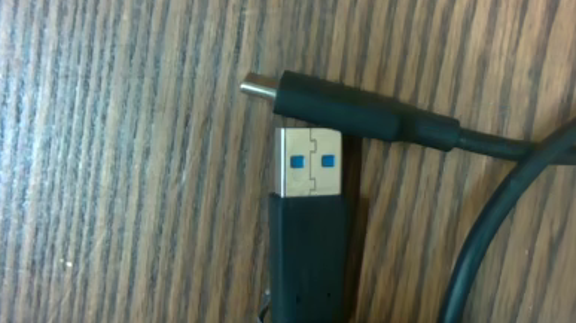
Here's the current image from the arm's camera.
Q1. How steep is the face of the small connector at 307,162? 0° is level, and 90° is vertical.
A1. 9 deg

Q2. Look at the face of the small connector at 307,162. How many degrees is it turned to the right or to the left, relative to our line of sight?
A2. 9 deg right

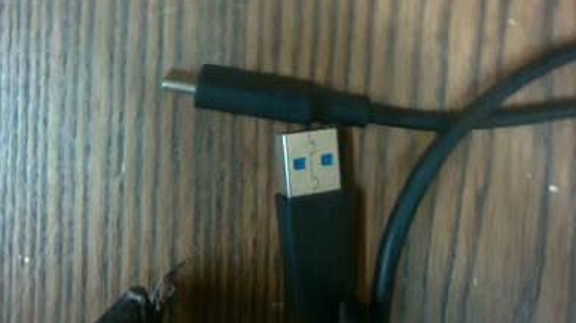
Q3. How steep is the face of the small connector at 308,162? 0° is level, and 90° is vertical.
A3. 5 deg

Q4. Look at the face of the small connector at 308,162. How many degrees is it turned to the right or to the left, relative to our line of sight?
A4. 12 deg right

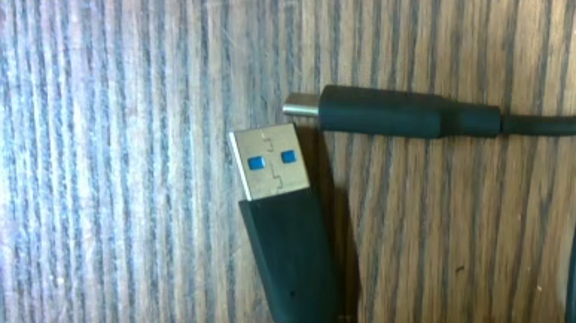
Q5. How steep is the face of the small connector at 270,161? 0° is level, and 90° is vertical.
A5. 21 deg

